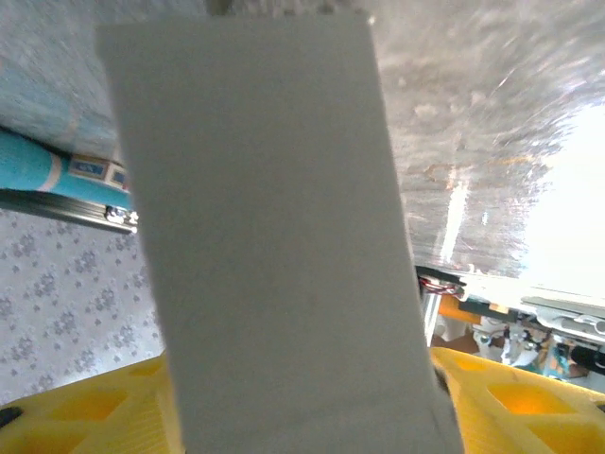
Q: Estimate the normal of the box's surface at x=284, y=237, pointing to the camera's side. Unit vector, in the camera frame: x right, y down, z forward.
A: x=0.12, y=0.09, z=-0.99
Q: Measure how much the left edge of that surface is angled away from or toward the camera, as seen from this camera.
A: Toward by 4°
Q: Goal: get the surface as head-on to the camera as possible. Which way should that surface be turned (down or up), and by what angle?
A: Turn it up by 7°
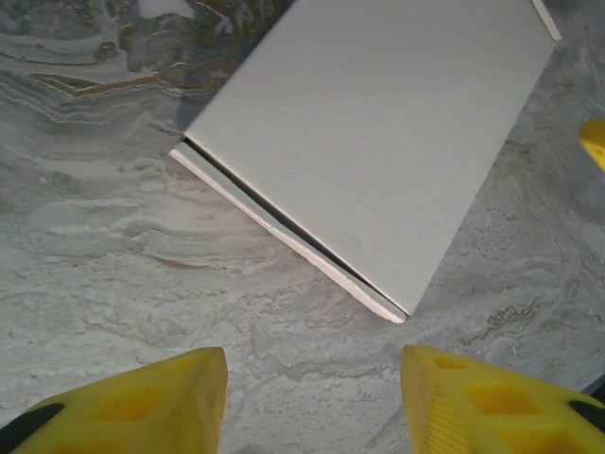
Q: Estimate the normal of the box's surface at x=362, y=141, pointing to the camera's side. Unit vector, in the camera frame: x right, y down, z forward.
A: x=0.43, y=0.01, z=-0.90
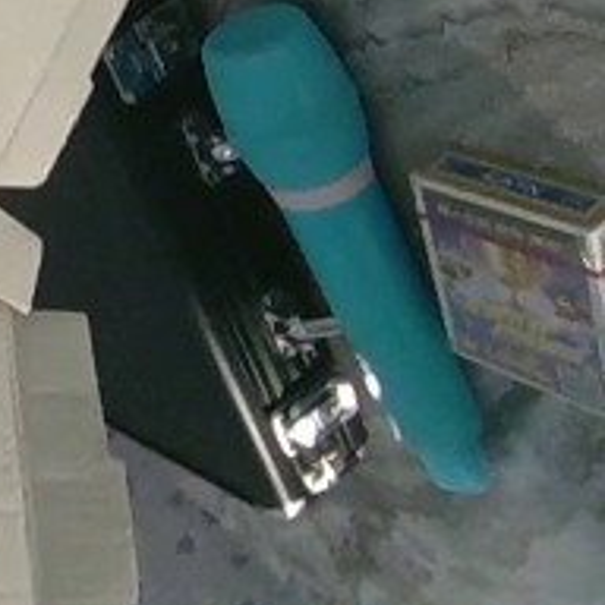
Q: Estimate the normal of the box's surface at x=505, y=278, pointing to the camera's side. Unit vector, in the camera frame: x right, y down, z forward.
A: x=-0.65, y=0.60, z=-0.46
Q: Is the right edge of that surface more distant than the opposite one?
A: No
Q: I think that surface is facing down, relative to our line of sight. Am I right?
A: Yes
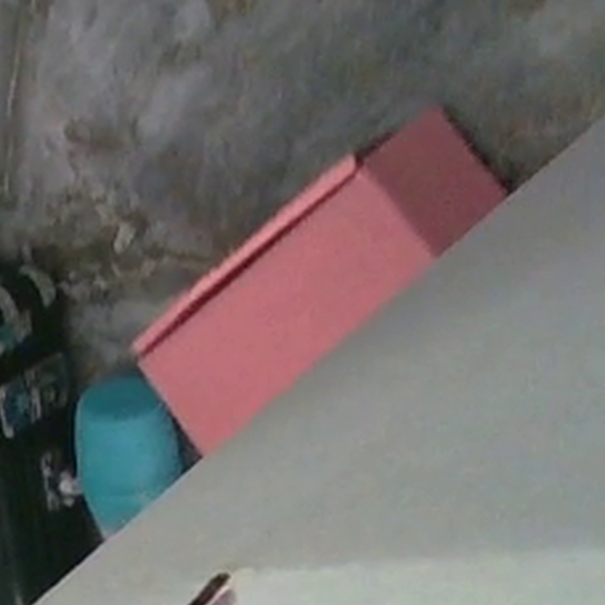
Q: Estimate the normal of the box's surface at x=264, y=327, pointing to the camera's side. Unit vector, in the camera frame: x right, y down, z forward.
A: x=-0.60, y=0.35, z=-0.72
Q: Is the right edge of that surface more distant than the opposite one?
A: No
